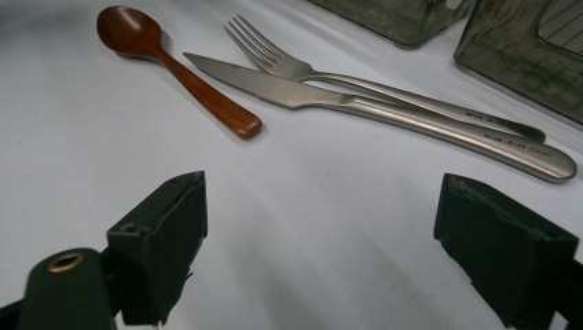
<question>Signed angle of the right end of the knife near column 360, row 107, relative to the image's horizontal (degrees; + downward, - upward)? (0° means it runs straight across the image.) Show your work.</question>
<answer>Ends: right column 580, row 163; left column 183, row 63
Result: 14</answer>
